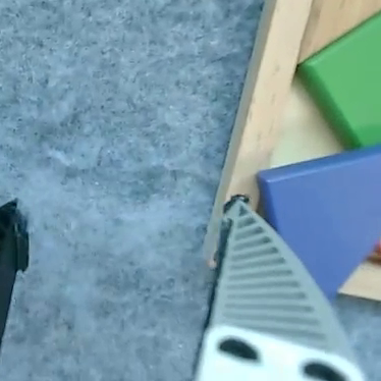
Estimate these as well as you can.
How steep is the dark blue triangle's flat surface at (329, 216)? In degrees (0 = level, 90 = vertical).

3 degrees

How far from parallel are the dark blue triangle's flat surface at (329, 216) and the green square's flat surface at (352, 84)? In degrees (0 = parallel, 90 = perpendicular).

2 degrees

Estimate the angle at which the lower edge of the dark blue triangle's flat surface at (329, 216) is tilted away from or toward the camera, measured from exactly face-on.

19 degrees away

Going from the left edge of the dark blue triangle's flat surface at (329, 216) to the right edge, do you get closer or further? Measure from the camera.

further

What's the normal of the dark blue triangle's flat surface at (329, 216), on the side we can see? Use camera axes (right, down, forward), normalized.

(0.15, 0.27, -0.95)

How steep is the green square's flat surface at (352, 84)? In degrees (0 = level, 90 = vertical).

1 degree

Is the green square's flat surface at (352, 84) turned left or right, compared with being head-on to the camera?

right

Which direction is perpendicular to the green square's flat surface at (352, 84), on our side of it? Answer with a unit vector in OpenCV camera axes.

(0.18, 0.28, -0.94)

